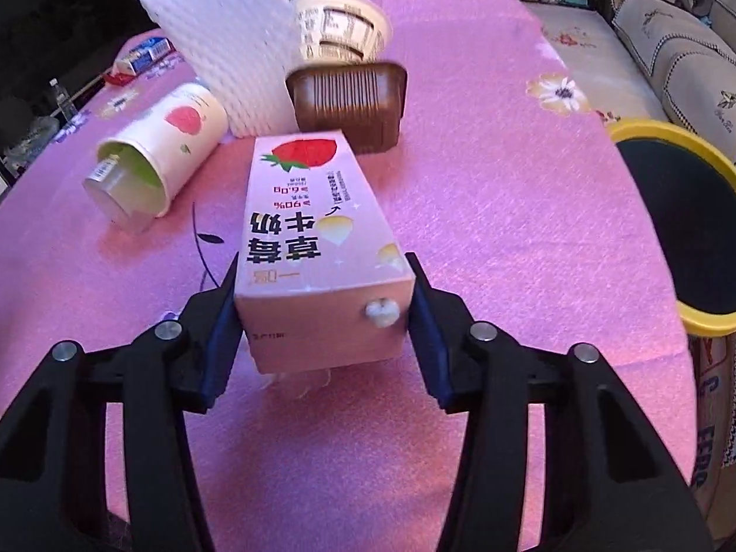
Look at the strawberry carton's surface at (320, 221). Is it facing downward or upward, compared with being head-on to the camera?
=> Up
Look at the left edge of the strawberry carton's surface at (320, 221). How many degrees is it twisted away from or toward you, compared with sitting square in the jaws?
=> 3 degrees away
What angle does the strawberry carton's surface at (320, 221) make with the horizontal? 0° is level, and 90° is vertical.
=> 18 degrees
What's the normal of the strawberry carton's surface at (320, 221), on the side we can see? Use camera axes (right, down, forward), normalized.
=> x=0.02, y=-0.73, z=-0.68
